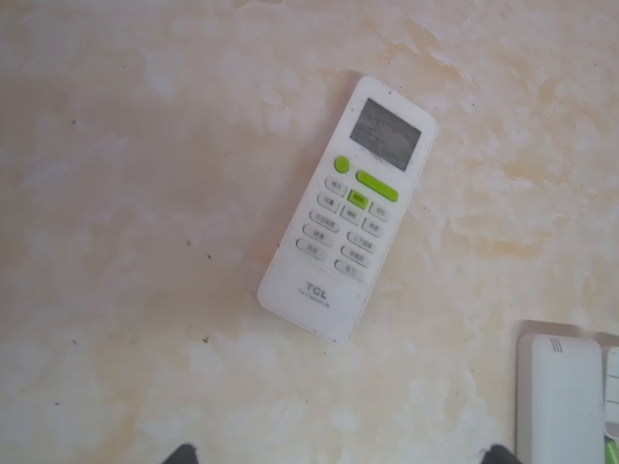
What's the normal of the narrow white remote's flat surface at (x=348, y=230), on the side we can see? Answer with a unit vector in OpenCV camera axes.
(0.16, -0.19, -0.97)
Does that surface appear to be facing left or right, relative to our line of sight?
Right.
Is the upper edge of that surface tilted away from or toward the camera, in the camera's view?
Away.
